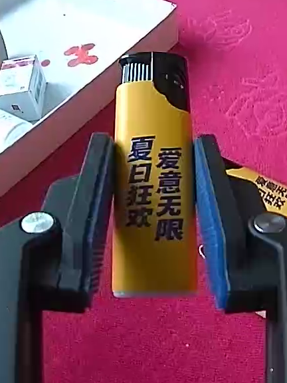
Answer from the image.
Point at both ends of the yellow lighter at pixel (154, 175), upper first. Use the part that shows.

(153, 52) and (154, 296)

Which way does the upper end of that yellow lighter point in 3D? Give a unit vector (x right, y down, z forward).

x=0.01, y=-0.96, z=0.29

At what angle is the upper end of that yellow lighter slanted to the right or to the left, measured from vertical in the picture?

0°

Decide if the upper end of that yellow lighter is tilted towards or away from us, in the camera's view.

Away

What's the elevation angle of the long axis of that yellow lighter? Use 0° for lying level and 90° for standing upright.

16°

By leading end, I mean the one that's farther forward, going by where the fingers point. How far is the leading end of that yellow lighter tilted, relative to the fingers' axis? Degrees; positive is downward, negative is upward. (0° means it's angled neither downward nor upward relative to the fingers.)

-37

